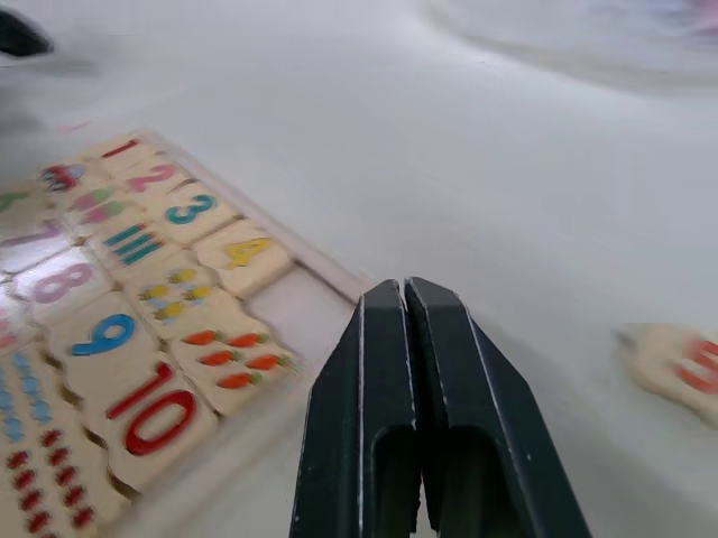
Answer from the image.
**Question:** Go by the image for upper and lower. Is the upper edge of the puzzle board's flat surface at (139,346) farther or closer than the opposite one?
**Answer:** farther

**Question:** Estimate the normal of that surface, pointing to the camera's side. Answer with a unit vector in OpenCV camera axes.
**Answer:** (-0.04, -0.69, -0.72)

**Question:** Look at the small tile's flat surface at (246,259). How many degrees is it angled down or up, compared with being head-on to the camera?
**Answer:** 46° up

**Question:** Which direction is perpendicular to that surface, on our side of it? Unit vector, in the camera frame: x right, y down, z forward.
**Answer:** (-0.02, -0.70, -0.72)

